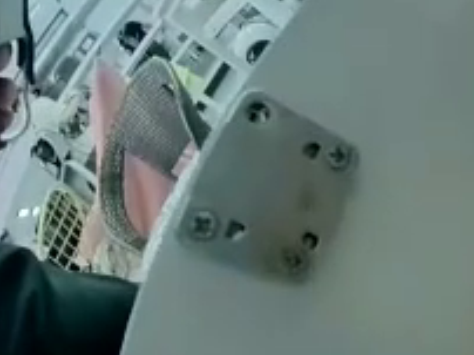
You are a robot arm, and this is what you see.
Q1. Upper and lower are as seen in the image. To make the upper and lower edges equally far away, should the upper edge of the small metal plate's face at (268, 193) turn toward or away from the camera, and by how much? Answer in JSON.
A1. {"turn": "toward", "degrees": 4}

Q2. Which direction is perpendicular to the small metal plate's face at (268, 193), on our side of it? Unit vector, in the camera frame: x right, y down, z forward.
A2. [0.03, -0.11, -0.99]

